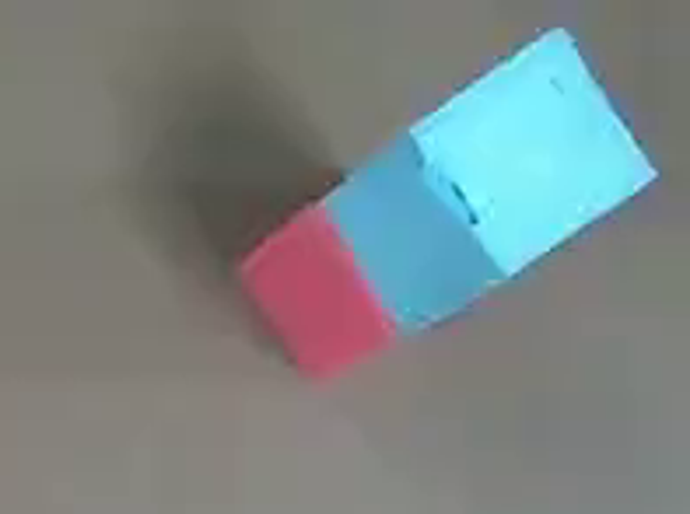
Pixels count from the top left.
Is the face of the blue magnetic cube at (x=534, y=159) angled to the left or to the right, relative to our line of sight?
Right

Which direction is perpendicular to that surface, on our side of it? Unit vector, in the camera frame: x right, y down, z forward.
[0.32, -0.19, -0.93]

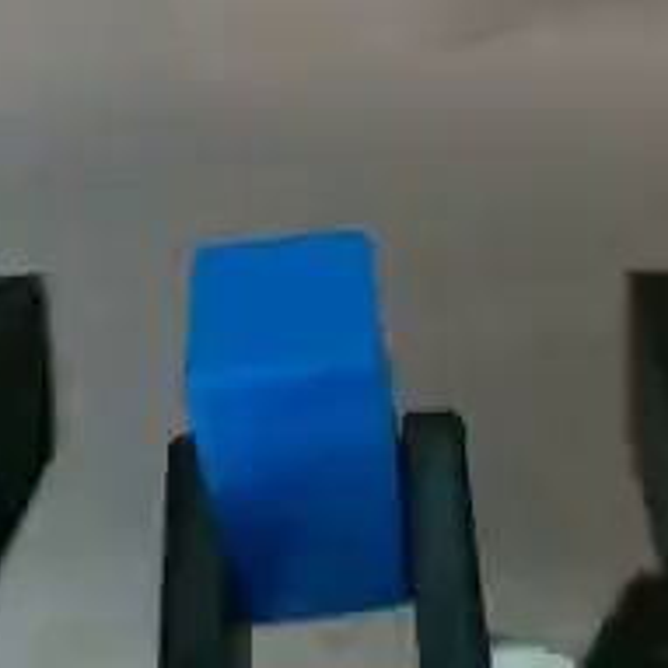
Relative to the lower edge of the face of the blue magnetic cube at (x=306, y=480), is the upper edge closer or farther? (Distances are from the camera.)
Closer

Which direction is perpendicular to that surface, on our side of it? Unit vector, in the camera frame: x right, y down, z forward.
[0.10, 0.59, -0.80]

